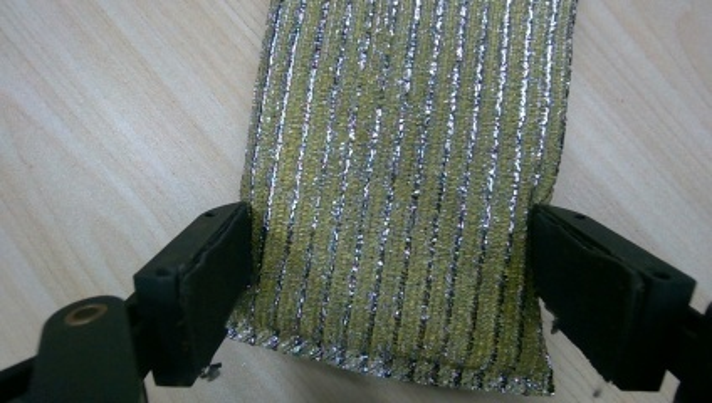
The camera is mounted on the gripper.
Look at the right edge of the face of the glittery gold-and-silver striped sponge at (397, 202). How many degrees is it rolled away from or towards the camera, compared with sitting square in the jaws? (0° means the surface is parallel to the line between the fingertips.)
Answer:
towards the camera by 3°
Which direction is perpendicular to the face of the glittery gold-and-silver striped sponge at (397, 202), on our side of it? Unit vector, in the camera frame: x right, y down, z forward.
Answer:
(-0.05, -0.09, -0.99)
